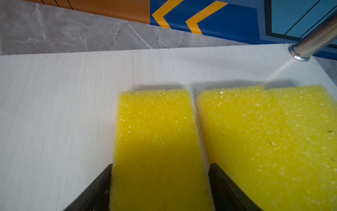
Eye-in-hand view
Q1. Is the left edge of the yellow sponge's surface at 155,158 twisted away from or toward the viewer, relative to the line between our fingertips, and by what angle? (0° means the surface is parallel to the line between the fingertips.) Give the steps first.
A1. Normal (right, down, forward): x=0.10, y=-0.42, z=-0.90
Line between the fingertips: x=1.00, y=0.00, z=0.04
Result: Toward by 3°

